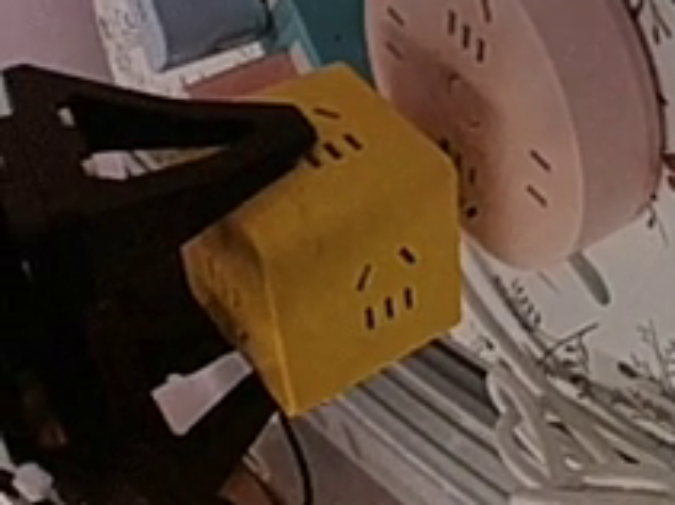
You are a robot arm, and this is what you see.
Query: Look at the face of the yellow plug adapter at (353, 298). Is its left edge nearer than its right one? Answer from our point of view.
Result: yes
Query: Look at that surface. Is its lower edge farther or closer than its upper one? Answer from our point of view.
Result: farther
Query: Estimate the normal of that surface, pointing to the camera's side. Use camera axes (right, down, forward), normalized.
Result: [0.53, 0.53, -0.66]
